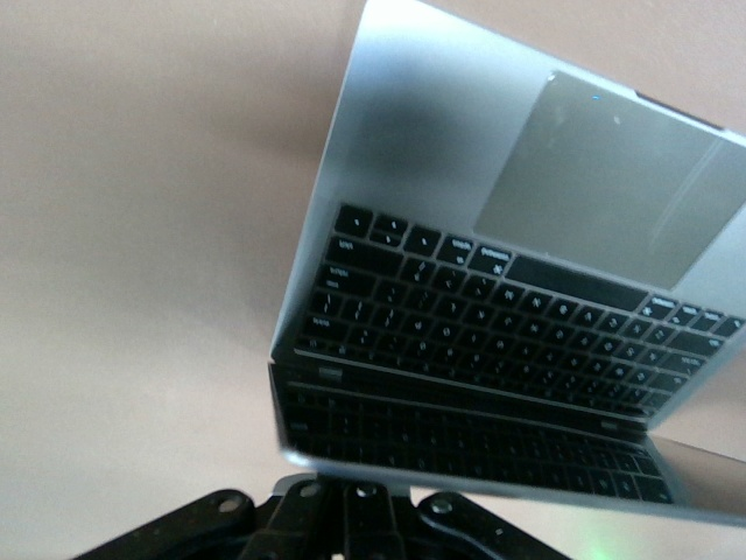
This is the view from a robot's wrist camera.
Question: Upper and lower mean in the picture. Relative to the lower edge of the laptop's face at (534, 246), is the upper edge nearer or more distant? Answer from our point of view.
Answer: nearer

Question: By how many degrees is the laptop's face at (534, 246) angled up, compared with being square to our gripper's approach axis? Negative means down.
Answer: -30

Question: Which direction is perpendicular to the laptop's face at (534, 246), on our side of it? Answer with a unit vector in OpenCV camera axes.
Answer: (0.05, 0.56, -0.82)

